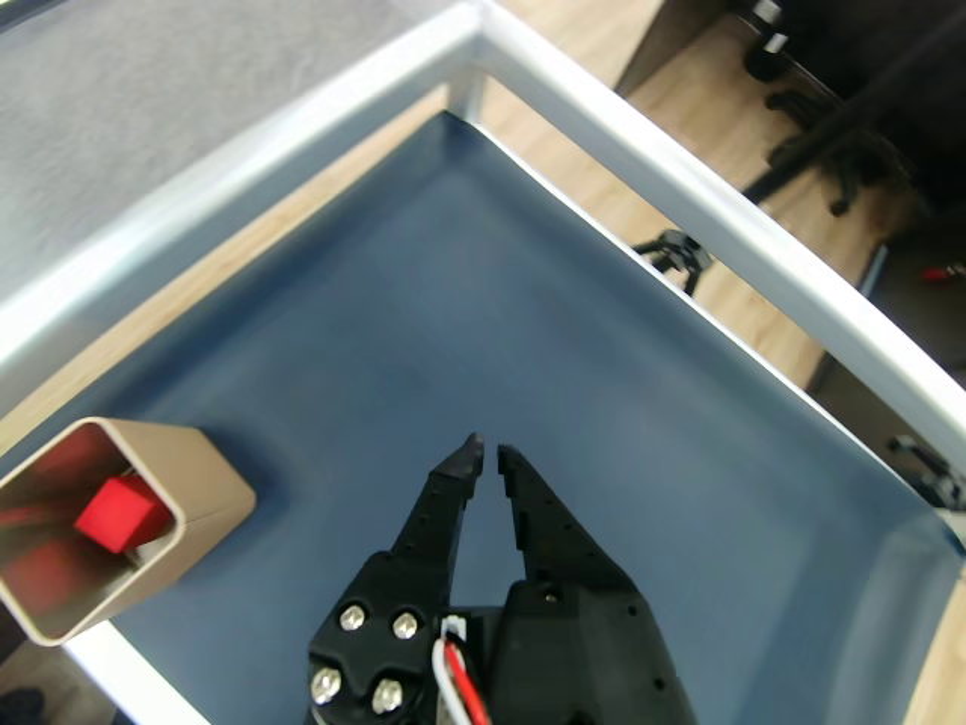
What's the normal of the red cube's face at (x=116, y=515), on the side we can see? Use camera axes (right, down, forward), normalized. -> x=0.07, y=-0.17, z=-0.98
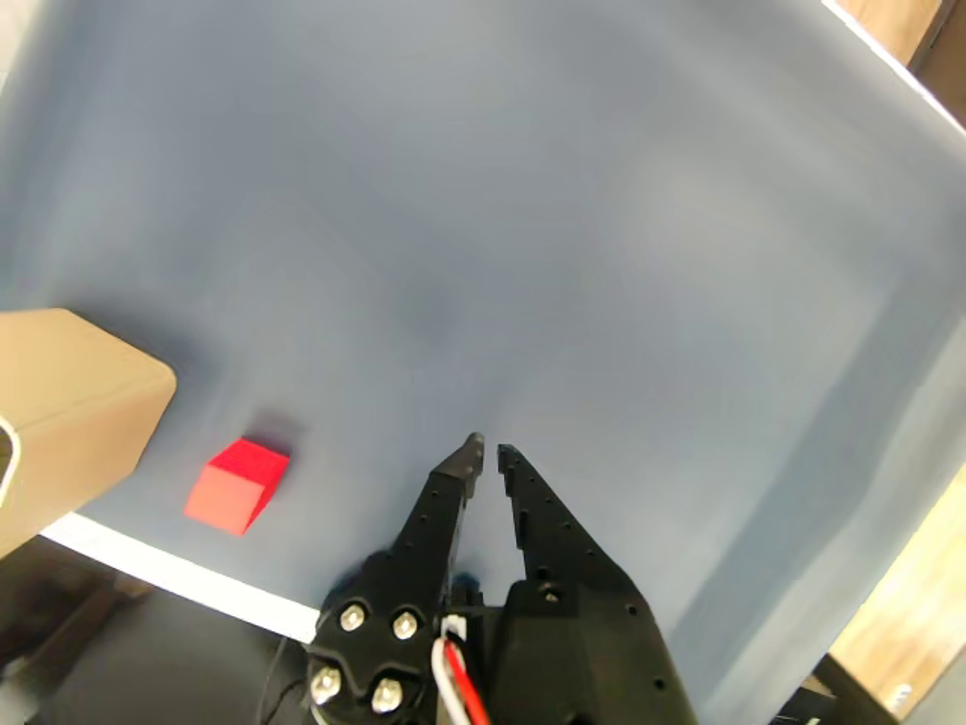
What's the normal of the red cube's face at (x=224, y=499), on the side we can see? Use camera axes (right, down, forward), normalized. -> x=0.11, y=0.10, z=-0.99
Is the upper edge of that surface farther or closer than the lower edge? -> closer
